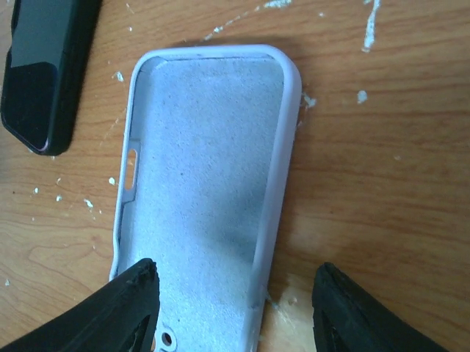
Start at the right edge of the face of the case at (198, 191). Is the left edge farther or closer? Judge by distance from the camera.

farther

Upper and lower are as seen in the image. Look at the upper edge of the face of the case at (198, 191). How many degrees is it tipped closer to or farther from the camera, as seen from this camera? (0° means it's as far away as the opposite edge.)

5° closer

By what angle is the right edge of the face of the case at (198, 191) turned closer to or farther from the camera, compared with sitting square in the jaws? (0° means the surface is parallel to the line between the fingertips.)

29° closer

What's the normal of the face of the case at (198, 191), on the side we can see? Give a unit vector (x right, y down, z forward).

x=-0.50, y=0.03, z=-0.86

